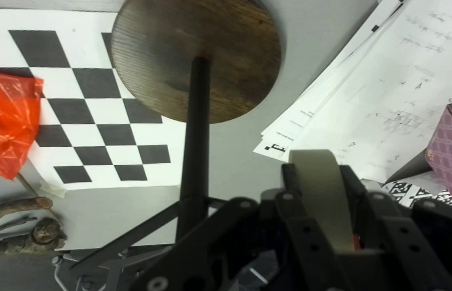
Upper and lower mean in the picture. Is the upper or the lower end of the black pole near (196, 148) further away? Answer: Upper
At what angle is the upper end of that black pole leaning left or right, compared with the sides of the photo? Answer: Right by 3 deg
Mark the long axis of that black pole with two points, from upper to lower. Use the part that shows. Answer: (200, 56) and (191, 241)
